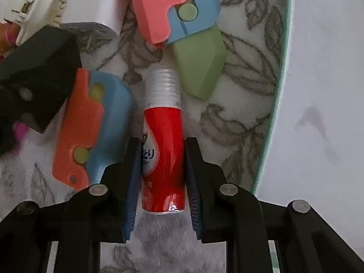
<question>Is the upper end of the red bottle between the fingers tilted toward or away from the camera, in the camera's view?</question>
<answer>away</answer>
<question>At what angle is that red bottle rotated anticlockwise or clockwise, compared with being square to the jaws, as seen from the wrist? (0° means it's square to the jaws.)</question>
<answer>anticlockwise by 2°</answer>
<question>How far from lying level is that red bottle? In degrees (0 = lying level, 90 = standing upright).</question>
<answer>8°</answer>
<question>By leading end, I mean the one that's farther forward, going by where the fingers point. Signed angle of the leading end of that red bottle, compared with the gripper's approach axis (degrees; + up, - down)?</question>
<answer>51</answer>
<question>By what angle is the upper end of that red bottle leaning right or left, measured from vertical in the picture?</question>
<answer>left by 2°</answer>
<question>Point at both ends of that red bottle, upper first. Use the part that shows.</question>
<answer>[160, 67] and [165, 213]</answer>
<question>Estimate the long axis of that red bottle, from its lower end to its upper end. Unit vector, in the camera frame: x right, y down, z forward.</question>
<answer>x=-0.05, y=-0.98, z=0.19</answer>
